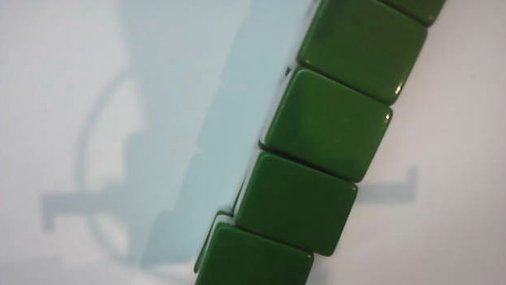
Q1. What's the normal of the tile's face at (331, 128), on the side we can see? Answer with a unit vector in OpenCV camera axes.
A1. x=0.06, y=0.02, z=-1.00

